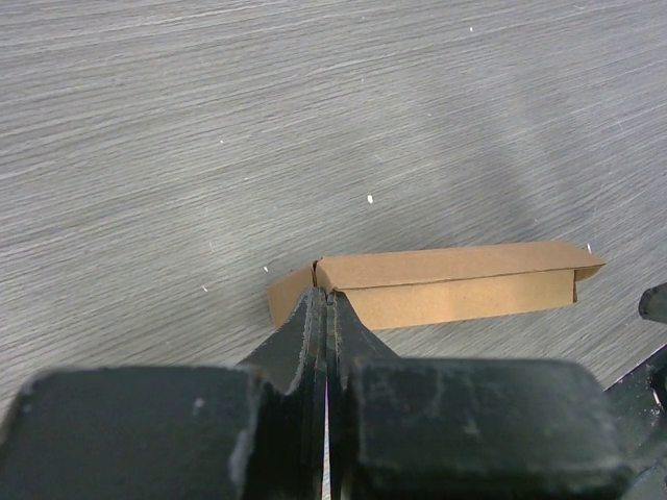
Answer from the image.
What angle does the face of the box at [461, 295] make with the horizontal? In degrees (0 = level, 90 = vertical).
26°.

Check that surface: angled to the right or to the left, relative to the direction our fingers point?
Right.

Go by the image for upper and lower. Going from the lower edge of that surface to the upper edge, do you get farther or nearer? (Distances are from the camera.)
Nearer.

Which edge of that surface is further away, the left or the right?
Right.

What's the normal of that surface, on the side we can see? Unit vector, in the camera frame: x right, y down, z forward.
x=0.30, y=0.27, z=-0.91

